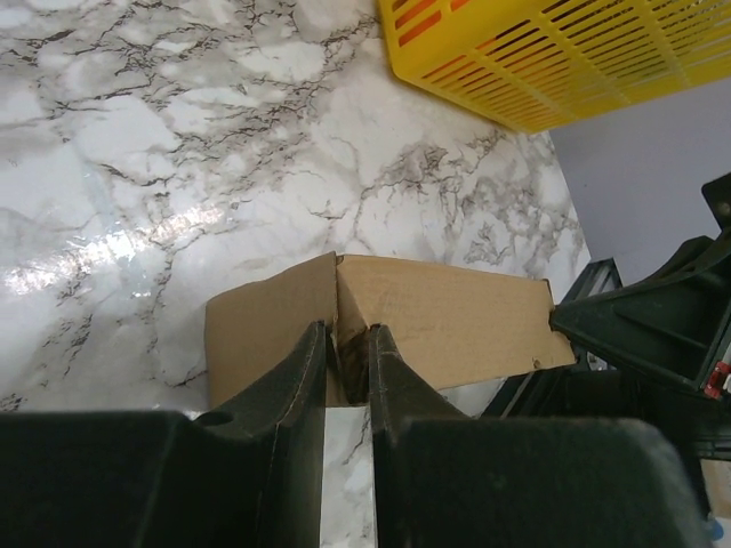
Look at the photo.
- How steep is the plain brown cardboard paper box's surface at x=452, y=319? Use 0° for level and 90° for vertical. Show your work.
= Normal (right, down, forward): (0.70, -0.31, -0.65)
Up: (0.71, -0.19, -0.68)
Result: 7°.
